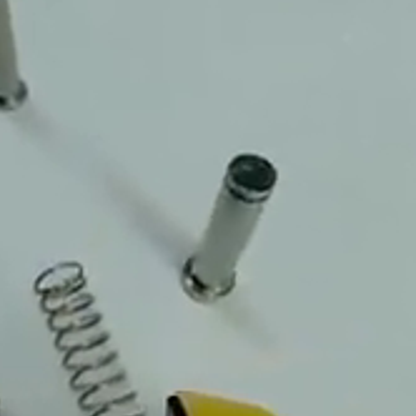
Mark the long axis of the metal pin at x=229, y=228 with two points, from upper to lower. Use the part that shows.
x=259, y=156 and x=197, y=299
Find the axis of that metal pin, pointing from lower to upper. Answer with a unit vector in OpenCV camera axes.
[0.19, -0.55, -0.81]
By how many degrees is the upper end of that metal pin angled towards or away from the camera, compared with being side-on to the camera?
towards the camera by 57°
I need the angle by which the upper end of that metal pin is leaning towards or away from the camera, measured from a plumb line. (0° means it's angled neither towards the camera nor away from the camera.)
away from the camera by 1°
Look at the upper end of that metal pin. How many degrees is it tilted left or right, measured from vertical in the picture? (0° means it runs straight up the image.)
right by 23°
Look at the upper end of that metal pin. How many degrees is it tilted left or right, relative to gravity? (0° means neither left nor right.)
0°
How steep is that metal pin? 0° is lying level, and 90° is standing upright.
89°
